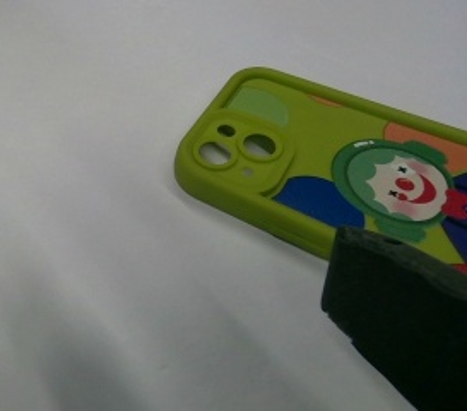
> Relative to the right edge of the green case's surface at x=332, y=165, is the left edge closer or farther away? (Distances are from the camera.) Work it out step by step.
Normal (right, down, forward): x=0.22, y=-0.55, z=-0.80
Result: closer
